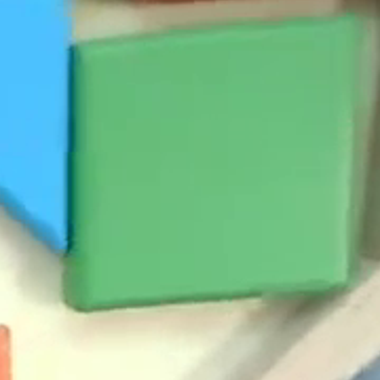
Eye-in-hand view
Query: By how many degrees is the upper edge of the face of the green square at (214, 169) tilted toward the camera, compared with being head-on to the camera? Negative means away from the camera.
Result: 0
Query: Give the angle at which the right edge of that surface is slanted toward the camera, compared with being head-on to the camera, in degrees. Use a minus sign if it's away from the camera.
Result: -20
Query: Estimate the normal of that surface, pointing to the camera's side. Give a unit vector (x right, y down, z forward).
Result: (0.32, 0.02, -0.95)
